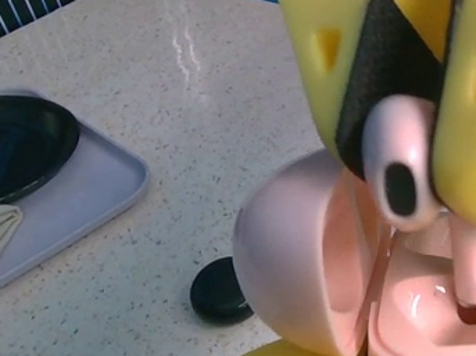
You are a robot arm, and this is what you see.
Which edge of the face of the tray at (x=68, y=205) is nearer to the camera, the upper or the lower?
lower

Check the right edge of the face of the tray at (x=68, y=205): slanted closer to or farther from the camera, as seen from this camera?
closer

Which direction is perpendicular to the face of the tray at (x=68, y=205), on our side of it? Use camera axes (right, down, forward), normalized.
x=-0.14, y=-0.72, z=-0.68

